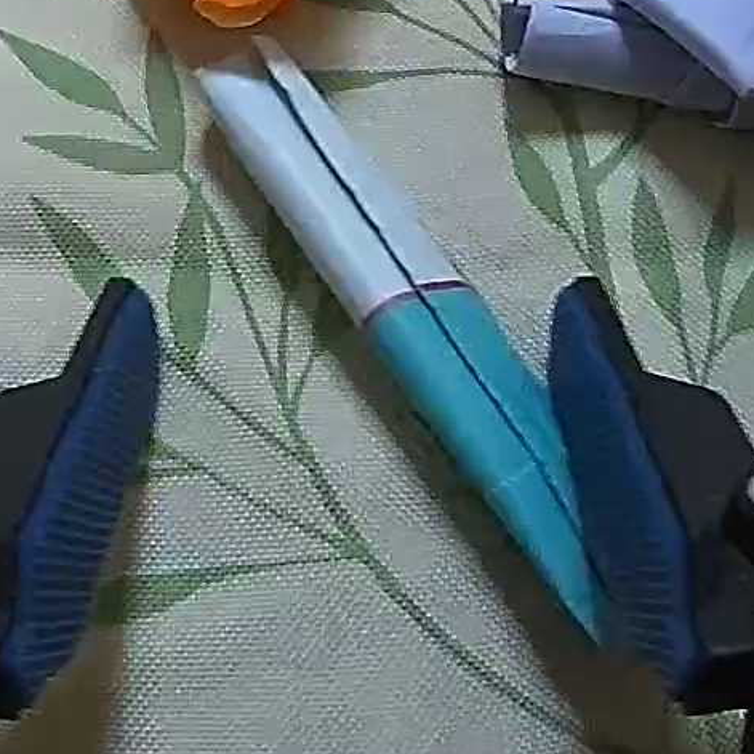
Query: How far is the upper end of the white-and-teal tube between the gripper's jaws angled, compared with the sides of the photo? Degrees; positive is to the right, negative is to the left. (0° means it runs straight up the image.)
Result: -34
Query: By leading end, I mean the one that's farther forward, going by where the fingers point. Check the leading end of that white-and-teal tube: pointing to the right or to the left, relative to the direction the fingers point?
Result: Left
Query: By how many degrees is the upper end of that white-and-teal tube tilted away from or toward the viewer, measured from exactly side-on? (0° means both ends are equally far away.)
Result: 18° away
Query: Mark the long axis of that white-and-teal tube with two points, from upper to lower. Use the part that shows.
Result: <238, 46> and <622, 617>
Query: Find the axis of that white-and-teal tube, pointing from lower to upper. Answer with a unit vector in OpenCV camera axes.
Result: (-0.51, -0.82, 0.26)
